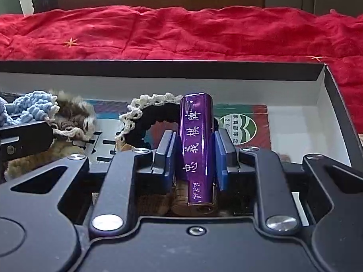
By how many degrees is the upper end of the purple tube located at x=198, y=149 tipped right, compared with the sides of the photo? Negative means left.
0
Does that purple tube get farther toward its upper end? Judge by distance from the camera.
yep
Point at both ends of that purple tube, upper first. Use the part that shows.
x=197, y=93 and x=198, y=204
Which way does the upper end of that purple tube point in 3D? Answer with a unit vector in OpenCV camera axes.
x=0.04, y=-0.71, z=0.71
